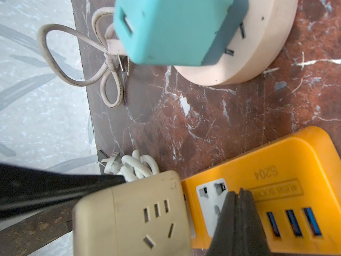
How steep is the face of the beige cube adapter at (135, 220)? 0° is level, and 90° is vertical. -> 86 degrees
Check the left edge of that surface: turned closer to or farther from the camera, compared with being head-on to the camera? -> Closer
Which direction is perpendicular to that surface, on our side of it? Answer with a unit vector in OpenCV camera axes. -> (0.34, -0.29, -0.89)
